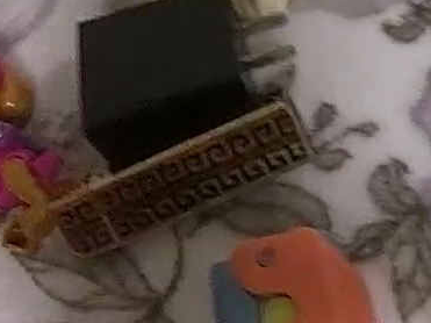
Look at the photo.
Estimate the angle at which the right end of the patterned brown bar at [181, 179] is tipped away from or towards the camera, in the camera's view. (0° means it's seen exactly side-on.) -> towards by 15°
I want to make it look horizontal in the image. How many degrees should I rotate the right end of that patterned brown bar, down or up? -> turn it down by 25°
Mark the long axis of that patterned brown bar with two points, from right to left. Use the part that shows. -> [303, 124] and [63, 237]
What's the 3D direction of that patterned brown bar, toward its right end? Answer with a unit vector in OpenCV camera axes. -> [0.90, -0.39, -0.20]
